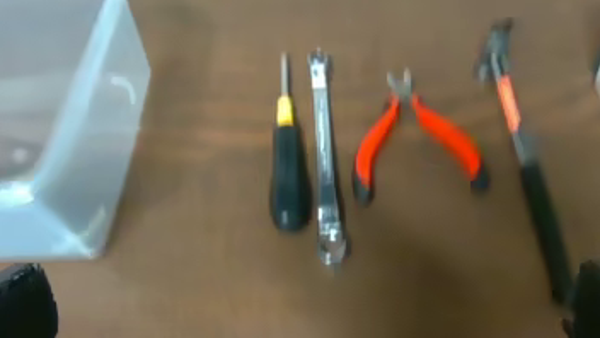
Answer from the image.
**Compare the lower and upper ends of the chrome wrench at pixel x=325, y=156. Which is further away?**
the upper end

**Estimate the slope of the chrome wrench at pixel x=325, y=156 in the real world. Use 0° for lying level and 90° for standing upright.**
2 degrees

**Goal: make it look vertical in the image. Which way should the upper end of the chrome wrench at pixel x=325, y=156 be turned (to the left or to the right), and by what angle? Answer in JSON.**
{"turn": "right", "degrees": 4}

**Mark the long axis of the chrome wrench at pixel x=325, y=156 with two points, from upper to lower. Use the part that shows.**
x=318, y=50 and x=332, y=265

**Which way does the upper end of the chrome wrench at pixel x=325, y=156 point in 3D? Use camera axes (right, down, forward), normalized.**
x=-0.02, y=-0.82, z=0.57

